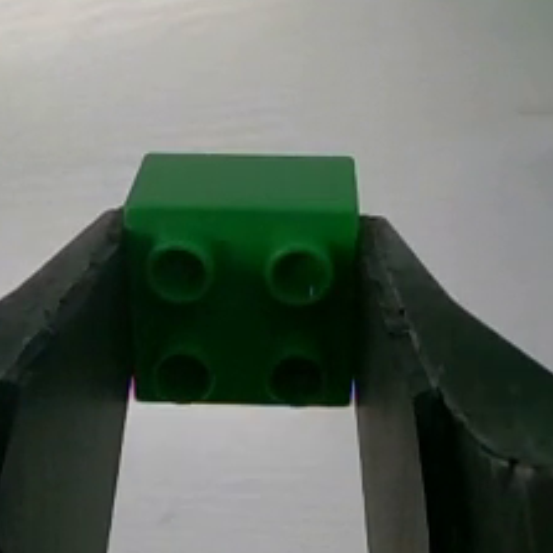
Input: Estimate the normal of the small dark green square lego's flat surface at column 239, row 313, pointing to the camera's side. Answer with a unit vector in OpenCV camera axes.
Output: [0.01, 0.51, -0.86]
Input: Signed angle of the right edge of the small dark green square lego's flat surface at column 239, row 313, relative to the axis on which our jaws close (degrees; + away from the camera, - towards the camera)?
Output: 1
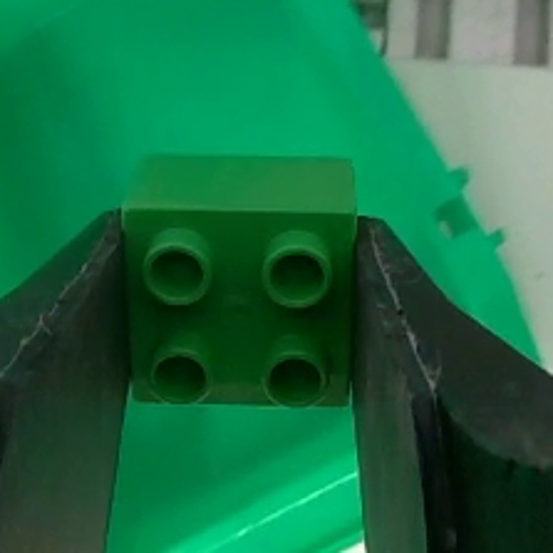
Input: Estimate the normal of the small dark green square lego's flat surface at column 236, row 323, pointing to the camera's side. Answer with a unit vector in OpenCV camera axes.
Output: [-0.05, 0.43, -0.90]
